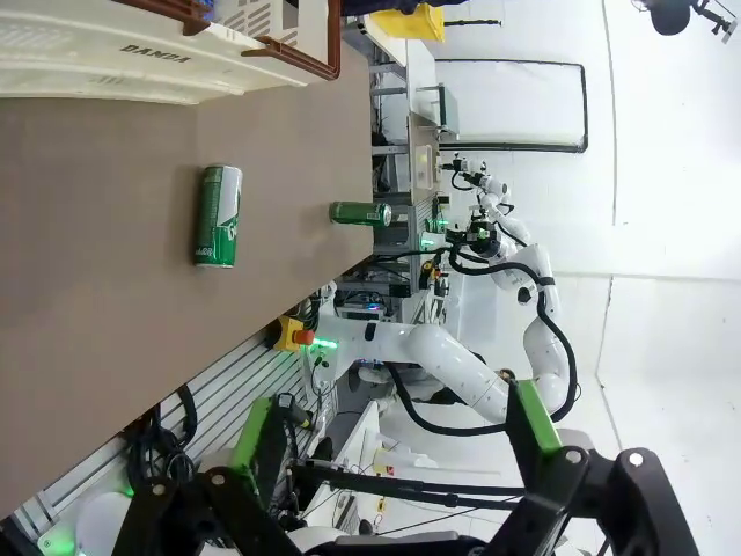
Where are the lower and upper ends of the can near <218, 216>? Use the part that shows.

<214, 266> and <223, 165>

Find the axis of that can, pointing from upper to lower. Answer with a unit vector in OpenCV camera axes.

[-0.05, 1.00, -0.02]

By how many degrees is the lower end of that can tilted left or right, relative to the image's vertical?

left by 5 deg

